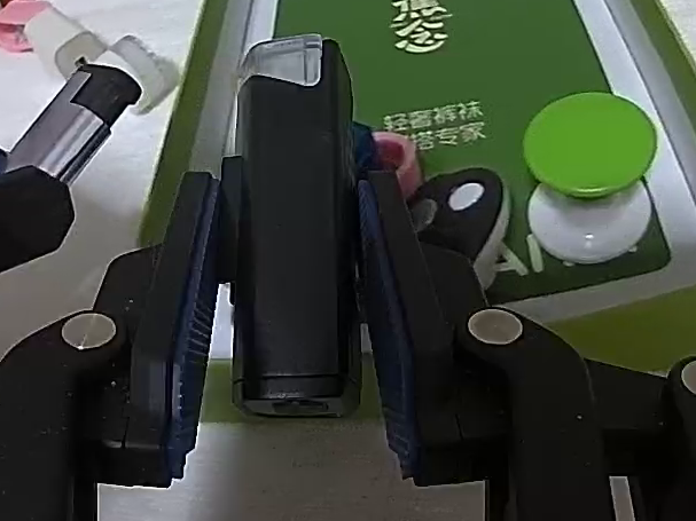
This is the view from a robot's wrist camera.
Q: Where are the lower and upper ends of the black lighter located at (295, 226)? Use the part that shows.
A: (289, 415) and (299, 36)
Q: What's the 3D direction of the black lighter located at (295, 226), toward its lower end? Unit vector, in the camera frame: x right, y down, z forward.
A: x=0.01, y=0.97, z=-0.26
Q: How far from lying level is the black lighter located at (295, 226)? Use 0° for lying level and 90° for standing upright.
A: 19°
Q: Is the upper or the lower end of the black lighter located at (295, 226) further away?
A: the upper end
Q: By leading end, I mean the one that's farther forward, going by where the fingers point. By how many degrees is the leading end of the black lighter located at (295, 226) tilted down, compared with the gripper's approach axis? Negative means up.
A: -40
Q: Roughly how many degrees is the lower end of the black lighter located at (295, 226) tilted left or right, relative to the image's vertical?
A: left by 2°
